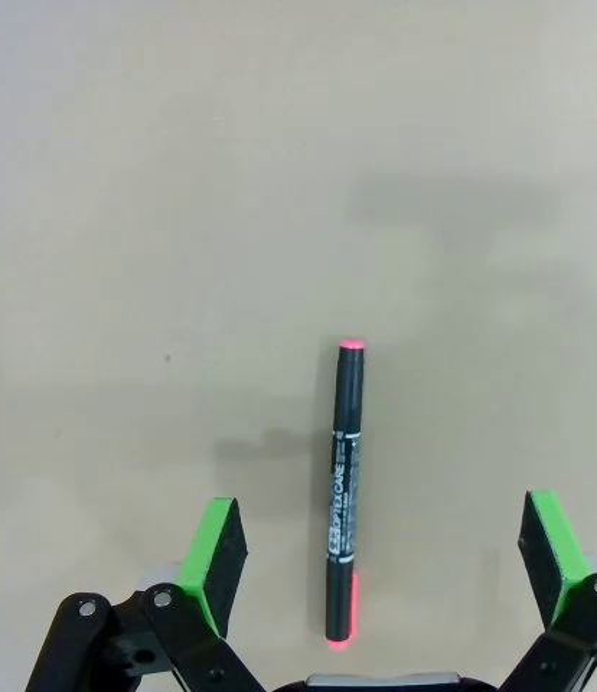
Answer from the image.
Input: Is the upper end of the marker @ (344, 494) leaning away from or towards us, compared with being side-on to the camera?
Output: towards us
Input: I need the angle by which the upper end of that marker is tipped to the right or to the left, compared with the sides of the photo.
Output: 2° to the right
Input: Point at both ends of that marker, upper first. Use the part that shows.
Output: (350, 339) and (338, 649)
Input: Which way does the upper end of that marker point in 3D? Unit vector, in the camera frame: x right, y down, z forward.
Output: x=0.03, y=-0.99, z=-0.13
